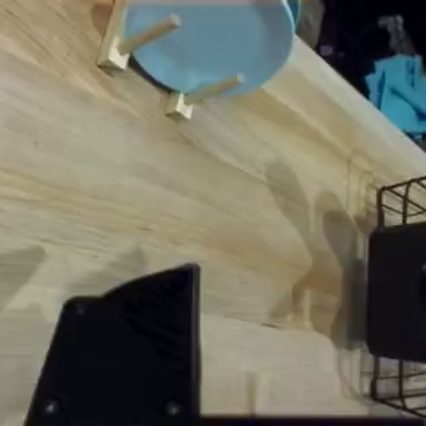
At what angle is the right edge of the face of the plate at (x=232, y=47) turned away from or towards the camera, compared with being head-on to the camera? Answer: Towards by 2 degrees.
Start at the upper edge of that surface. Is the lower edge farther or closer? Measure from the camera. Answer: Farther.
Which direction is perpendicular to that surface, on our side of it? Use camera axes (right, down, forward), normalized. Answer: [-0.05, 0.90, -0.44]
